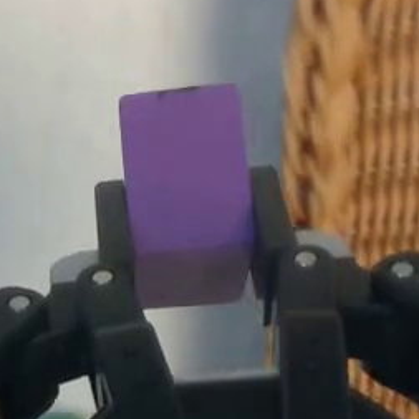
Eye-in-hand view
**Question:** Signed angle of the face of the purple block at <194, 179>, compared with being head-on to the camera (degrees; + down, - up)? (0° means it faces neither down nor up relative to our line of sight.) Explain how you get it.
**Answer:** Normal (right, down, forward): (0.09, -0.34, -0.94)
Result: -21

